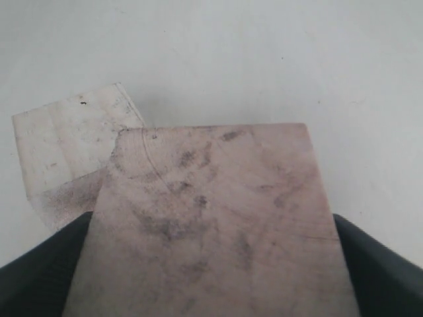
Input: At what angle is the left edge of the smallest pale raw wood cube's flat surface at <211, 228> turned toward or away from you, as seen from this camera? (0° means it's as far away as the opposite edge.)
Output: Away by 4 deg
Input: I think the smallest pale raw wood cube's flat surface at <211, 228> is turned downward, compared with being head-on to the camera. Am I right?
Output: No
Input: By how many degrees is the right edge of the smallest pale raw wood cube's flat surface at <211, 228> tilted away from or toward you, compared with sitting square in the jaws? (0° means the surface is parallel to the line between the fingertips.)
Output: Toward by 5 deg
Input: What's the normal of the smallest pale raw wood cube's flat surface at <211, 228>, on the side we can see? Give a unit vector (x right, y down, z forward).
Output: [-0.06, -0.64, -0.77]
